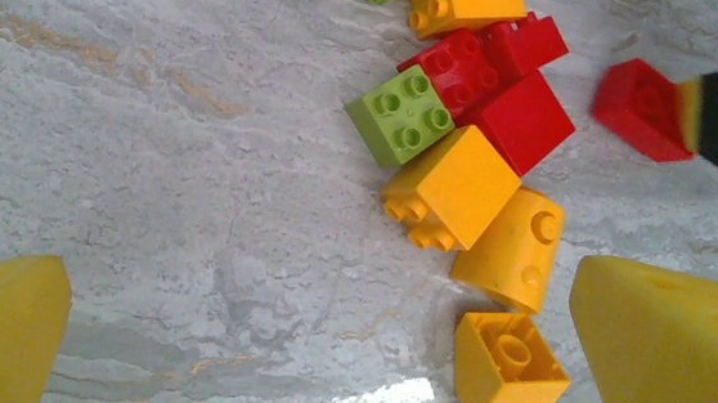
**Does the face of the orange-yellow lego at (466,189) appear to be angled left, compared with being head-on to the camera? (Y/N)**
N

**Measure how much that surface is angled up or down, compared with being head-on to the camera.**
Up by 4°.

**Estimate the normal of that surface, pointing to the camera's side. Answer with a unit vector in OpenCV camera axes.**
x=0.39, y=-0.03, z=-0.92

